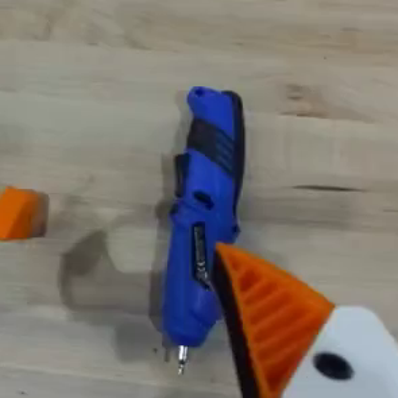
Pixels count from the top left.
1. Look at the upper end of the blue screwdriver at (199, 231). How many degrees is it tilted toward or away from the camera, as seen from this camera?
Away by 4°.
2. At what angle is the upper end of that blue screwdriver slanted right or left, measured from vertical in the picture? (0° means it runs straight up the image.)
Right by 10°.
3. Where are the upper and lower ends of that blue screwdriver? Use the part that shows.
(223, 88) and (175, 371)
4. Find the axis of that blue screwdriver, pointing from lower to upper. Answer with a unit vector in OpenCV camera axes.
x=0.16, y=-0.98, z=0.13
